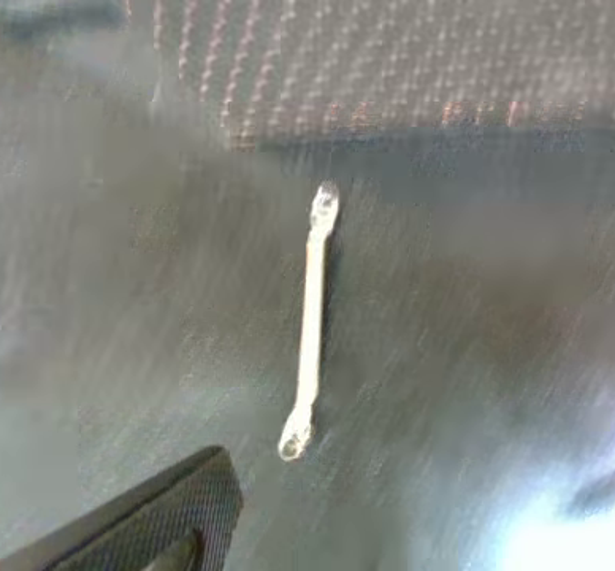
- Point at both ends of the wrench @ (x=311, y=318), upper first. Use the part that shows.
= (x=324, y=181) and (x=299, y=461)
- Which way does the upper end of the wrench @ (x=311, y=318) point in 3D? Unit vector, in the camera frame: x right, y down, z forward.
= [0.09, -0.96, 0.25]
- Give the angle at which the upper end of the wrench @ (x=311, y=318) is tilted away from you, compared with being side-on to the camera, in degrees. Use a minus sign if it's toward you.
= 12
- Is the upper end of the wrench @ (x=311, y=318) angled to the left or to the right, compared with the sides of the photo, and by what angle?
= right by 5°
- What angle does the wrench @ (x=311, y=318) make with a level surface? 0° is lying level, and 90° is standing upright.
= 0°
